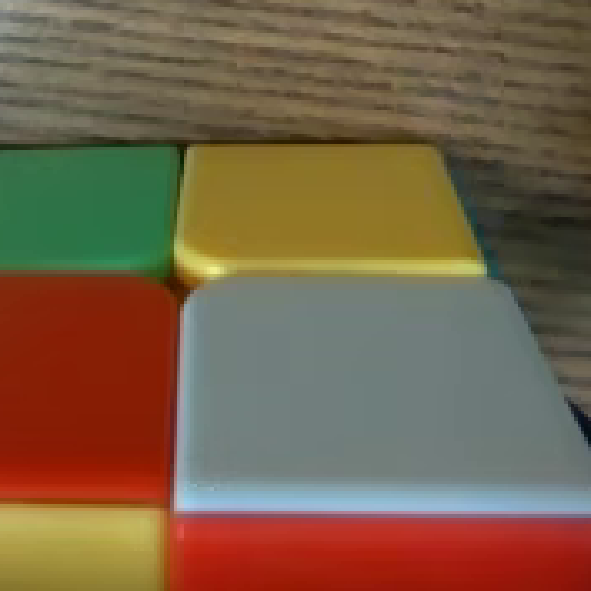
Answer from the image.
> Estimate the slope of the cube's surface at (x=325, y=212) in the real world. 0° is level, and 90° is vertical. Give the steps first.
Normal (right, down, forward): x=0.03, y=-0.88, z=-0.47
Up: x=0.01, y=0.51, z=-0.86
Result: 88 degrees
